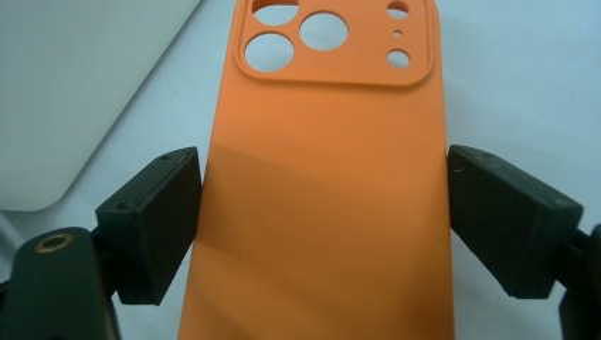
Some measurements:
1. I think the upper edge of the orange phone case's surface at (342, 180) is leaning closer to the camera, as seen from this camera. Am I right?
no
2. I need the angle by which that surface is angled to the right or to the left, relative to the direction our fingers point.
5° to the left
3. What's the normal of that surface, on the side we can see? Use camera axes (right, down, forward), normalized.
[-0.06, -0.21, -0.98]
